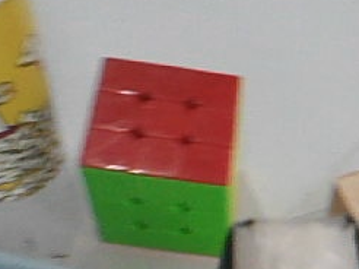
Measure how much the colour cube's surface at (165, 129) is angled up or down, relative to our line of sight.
39° up
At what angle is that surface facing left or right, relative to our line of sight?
2° left
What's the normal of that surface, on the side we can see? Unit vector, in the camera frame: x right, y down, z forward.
[-0.02, -0.62, -0.79]
